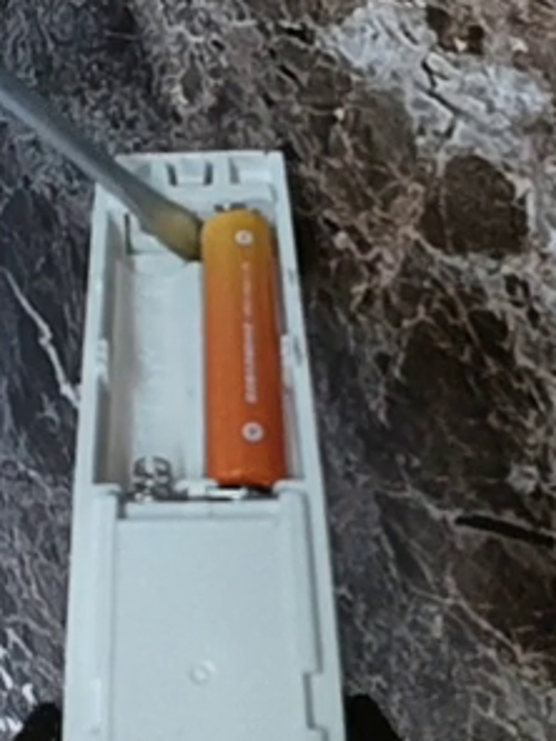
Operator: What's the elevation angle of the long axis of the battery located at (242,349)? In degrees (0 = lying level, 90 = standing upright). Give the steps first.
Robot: Ends: upper (239,211); lower (244,487)
Axis, lower to upper (right, down, forward): x=-0.04, y=-0.84, z=0.54
Up: x=-0.61, y=0.17, z=-0.77
Result: 33 deg
